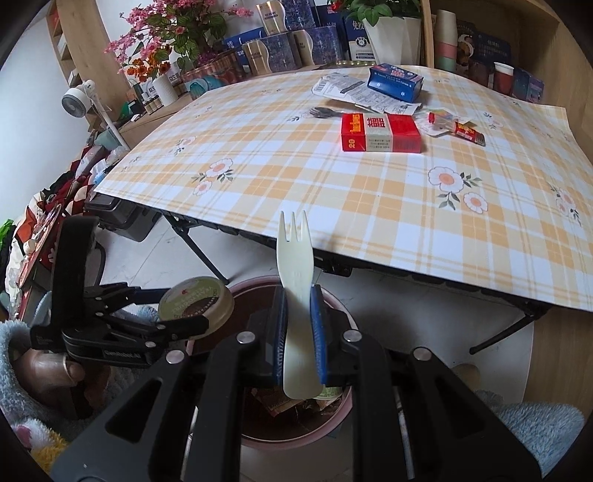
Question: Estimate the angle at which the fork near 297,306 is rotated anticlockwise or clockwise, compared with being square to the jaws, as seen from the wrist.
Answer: Anticlockwise by 4°.

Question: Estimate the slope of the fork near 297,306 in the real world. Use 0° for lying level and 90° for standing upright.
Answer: 9°.

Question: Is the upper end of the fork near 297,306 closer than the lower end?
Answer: No.

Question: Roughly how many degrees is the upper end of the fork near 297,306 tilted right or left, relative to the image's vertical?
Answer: Left by 3°.

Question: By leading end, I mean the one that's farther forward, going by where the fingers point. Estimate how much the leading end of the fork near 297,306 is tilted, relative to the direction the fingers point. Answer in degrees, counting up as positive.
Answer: 47

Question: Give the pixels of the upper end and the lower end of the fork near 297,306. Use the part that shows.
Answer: 292,210 and 302,400

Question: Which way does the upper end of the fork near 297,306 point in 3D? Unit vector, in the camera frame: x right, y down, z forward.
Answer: (-0.05, -0.89, 0.45)

